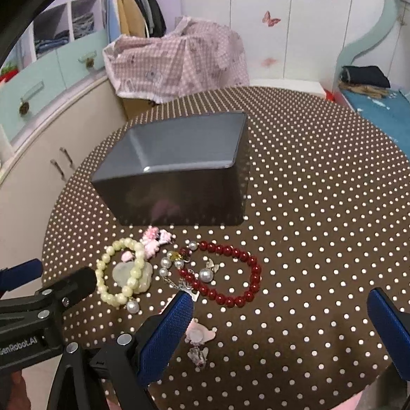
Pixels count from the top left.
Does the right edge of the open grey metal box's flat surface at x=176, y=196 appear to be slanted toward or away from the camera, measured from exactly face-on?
Toward the camera.
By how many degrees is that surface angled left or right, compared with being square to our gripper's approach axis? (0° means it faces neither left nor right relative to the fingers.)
Right by 1°.
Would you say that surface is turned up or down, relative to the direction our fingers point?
Down.
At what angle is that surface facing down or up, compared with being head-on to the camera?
Down by 50°.
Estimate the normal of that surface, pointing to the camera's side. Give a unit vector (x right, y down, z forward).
x=-0.19, y=0.76, z=-0.62
